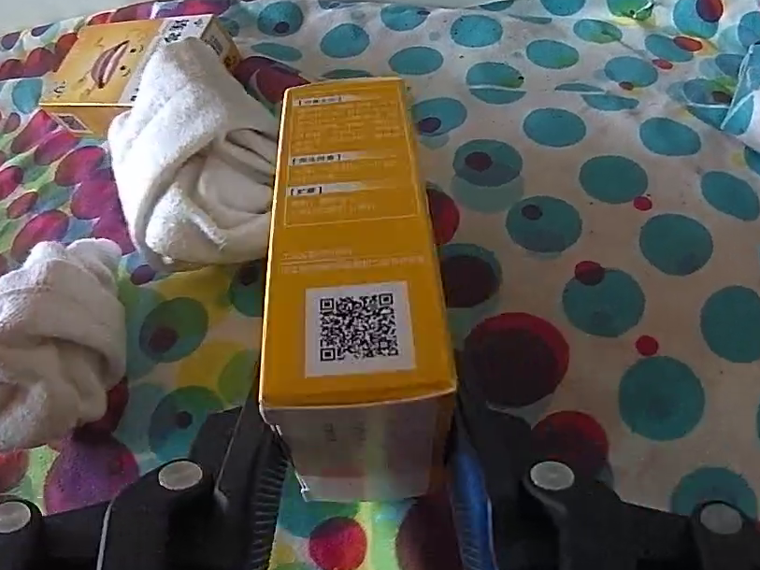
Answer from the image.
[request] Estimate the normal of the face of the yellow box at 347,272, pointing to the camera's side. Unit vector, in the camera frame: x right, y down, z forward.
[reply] [-0.02, -0.59, -0.81]
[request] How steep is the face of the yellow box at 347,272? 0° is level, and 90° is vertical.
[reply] 7°
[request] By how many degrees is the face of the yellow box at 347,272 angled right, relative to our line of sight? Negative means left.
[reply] -5
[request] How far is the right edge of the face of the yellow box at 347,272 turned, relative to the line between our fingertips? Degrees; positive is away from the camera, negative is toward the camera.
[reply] -3
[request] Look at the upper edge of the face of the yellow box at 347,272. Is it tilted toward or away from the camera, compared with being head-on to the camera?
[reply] away
